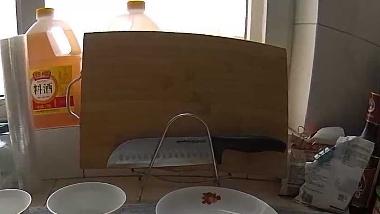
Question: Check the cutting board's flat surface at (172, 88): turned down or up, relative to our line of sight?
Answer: Up.

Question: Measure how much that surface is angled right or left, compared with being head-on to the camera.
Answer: 6 degrees right.

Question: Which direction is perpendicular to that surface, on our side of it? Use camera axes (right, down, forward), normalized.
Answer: (0.14, -0.21, -0.97)

